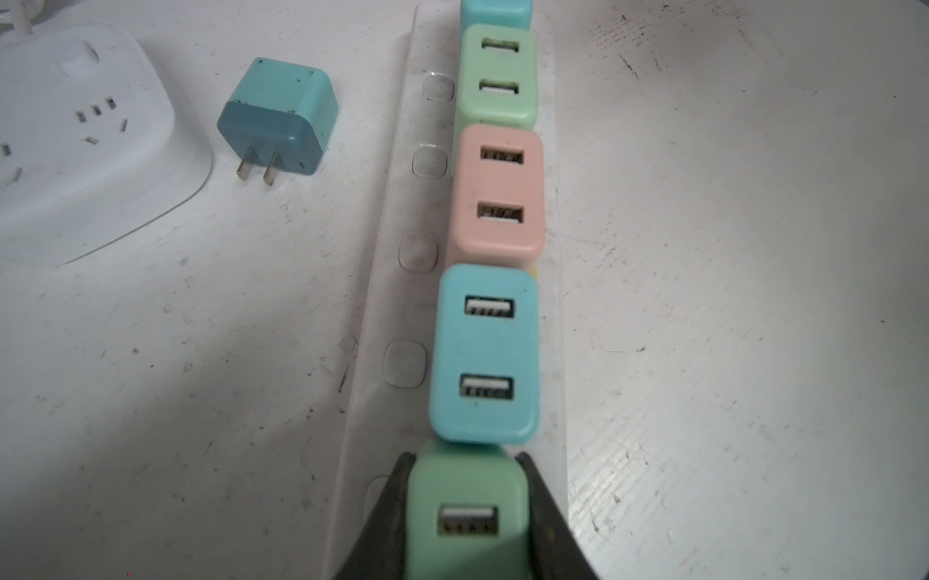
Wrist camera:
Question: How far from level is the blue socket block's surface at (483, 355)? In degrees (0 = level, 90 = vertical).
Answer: 1 degree

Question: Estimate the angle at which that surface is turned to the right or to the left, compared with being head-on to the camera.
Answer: 7 degrees right

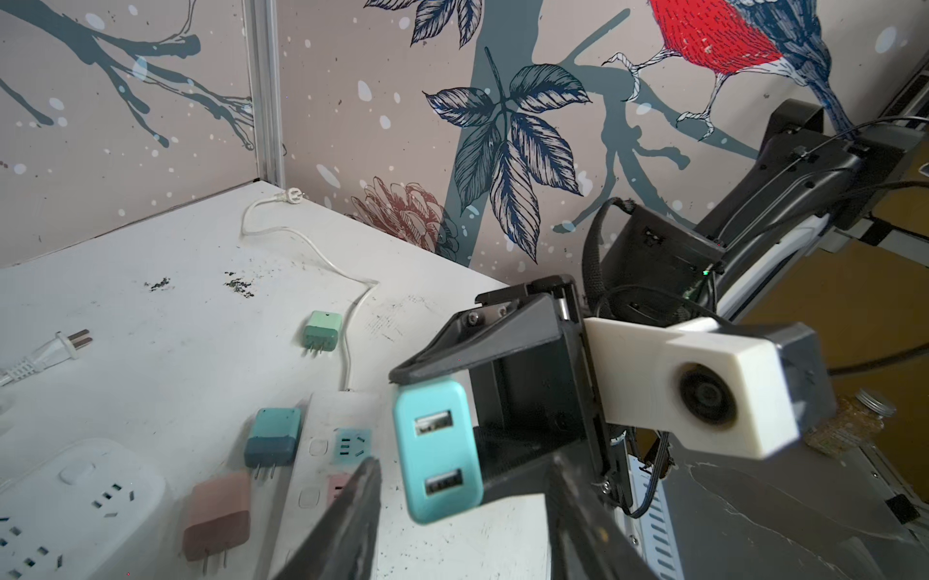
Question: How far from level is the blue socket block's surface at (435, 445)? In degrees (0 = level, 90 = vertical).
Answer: 42 degrees

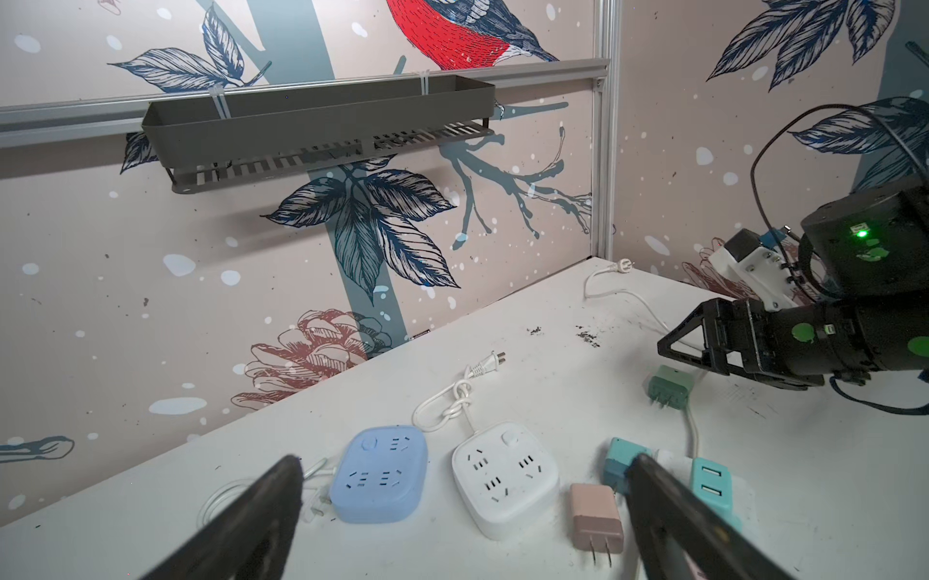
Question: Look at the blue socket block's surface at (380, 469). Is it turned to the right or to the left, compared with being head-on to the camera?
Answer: Left

